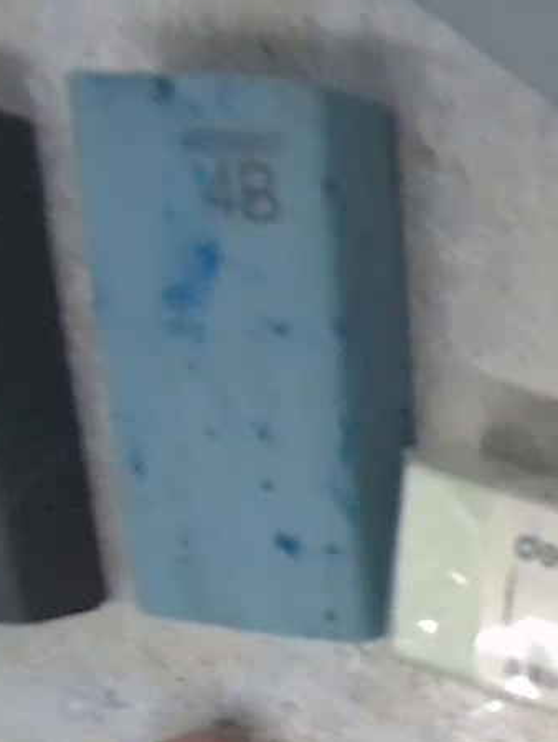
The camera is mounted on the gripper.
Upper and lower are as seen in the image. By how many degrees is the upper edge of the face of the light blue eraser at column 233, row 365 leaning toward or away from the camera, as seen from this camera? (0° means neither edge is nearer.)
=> 5° toward the camera
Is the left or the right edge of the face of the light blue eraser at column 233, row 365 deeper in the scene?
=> the left edge
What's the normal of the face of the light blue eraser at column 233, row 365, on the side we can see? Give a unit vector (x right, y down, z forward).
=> [-0.64, 0.06, -0.77]
